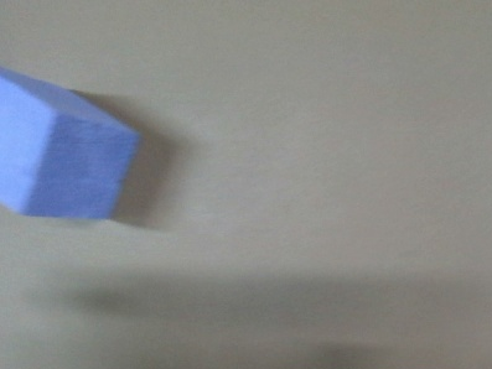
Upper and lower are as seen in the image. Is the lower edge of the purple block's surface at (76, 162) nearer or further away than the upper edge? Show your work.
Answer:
Normal (right, down, forward): (0.76, 0.43, -0.49)
Result: further away
